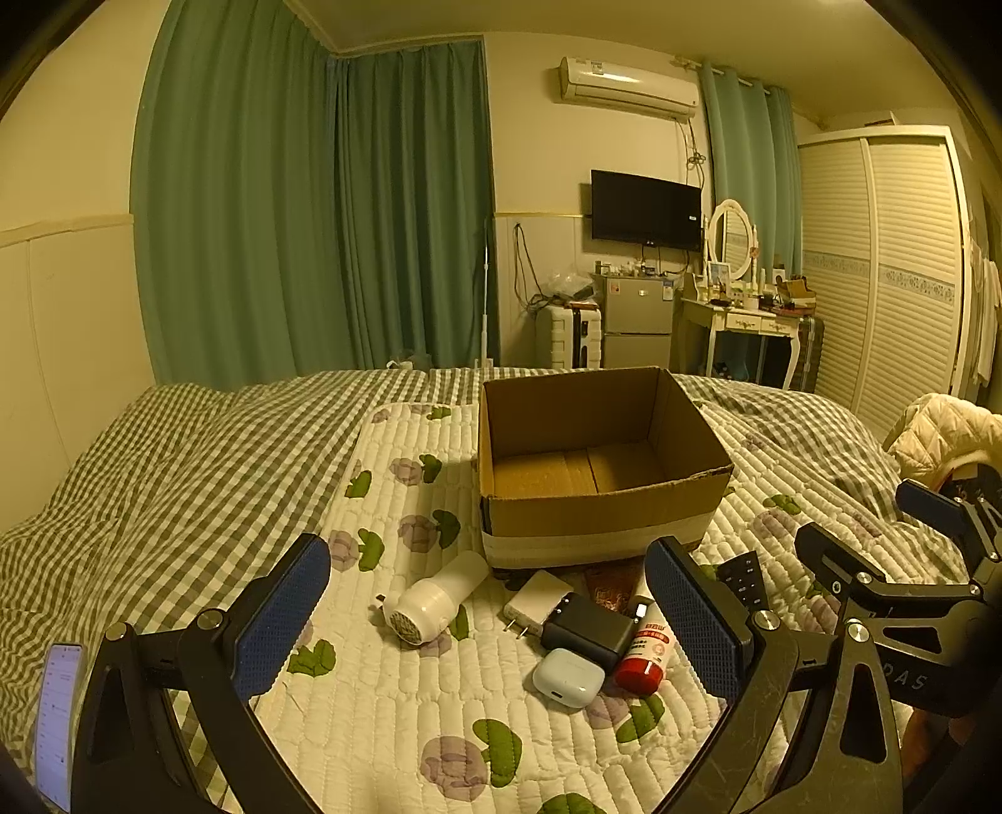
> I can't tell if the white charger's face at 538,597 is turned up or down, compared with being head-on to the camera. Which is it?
Up.
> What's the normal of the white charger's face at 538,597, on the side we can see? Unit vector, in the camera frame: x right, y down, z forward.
[0.05, -0.91, -0.42]
